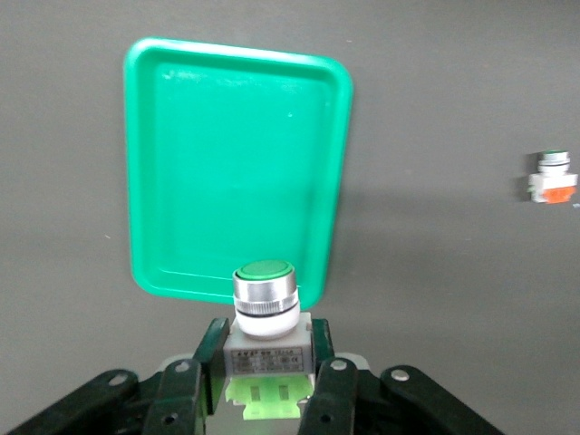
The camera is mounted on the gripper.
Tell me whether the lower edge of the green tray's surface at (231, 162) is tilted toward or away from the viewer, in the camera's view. away
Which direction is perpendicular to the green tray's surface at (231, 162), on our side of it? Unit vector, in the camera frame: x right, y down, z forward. [-0.03, 0.30, -0.95]
